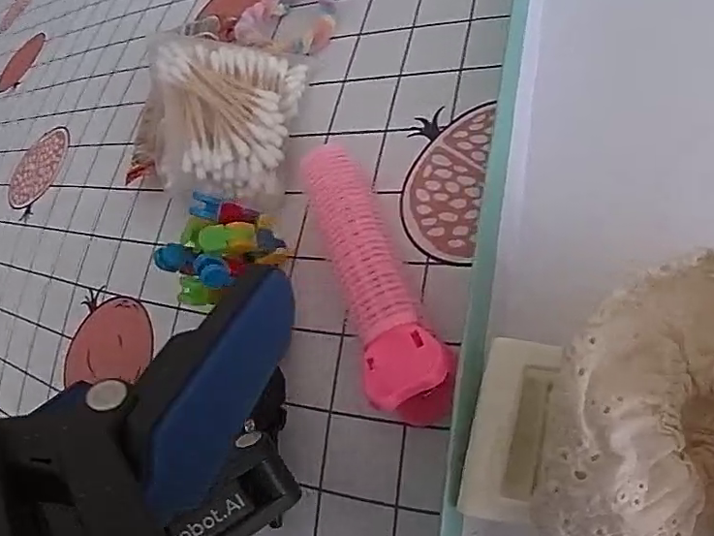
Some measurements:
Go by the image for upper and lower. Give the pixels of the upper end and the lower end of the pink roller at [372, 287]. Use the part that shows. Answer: [323, 145] and [429, 425]
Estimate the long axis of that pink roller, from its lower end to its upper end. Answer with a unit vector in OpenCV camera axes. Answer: x=-0.27, y=-0.79, z=0.55
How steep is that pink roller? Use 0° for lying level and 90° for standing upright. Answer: 3 degrees.
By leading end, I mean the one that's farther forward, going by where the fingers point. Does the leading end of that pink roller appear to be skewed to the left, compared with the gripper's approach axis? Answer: Yep.
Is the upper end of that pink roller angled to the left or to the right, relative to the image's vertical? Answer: Left.
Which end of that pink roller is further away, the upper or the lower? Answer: Upper.
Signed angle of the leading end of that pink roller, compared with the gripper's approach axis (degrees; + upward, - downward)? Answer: 29
